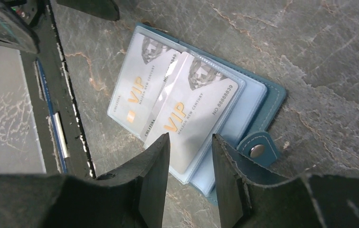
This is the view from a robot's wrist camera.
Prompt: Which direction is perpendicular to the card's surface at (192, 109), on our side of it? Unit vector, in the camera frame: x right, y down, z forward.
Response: (-0.54, 0.01, -0.84)

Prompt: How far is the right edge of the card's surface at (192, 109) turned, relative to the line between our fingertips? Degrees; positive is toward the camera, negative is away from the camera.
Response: 29

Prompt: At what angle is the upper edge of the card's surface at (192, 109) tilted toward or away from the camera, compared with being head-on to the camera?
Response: Away by 1 degree.

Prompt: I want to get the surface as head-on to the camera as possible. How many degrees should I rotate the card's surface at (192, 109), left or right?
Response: Turn it right by 29 degrees.

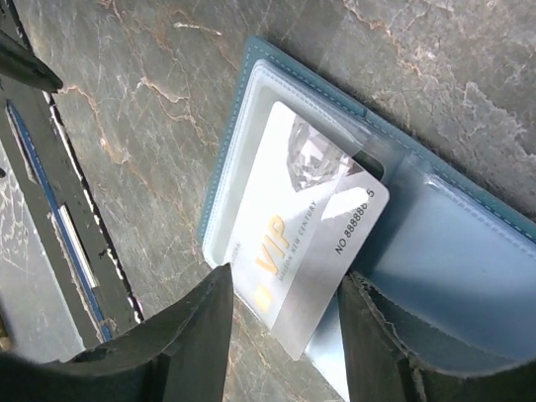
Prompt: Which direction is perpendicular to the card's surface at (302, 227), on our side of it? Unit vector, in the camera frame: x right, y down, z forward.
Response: (-0.72, 0.18, -0.67)

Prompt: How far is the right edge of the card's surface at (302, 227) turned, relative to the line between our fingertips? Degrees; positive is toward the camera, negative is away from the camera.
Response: 44

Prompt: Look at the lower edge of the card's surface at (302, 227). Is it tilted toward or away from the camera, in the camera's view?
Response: Away.

